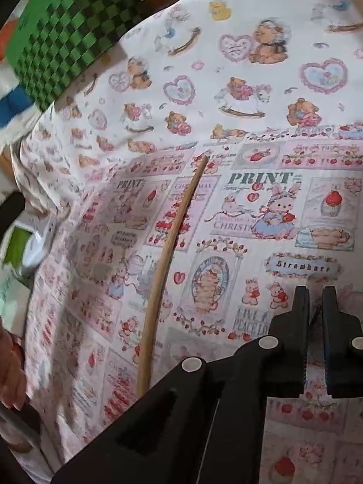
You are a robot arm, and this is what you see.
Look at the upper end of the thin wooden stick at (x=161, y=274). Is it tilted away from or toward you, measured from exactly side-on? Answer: Away from me
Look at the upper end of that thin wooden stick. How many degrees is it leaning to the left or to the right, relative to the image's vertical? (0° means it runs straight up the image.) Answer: 15 degrees to the right
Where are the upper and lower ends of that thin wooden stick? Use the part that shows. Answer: (x=205, y=155) and (x=141, y=398)
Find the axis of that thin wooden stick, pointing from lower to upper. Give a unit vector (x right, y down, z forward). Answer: [0.29, -0.88, 0.37]
